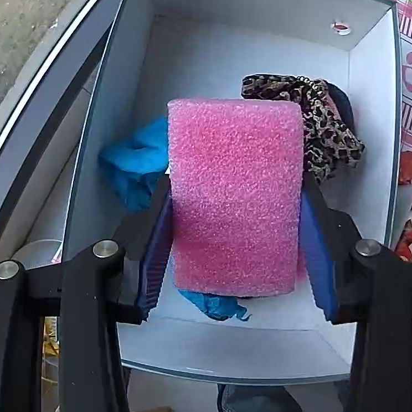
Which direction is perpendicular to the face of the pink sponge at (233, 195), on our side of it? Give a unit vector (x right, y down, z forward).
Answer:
(-0.04, 0.34, -0.94)
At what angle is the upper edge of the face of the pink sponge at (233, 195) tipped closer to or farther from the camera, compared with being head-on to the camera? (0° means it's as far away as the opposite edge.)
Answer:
Closer by 18°
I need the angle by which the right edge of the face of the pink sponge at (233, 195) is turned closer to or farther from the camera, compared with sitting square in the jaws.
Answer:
Farther by 2°
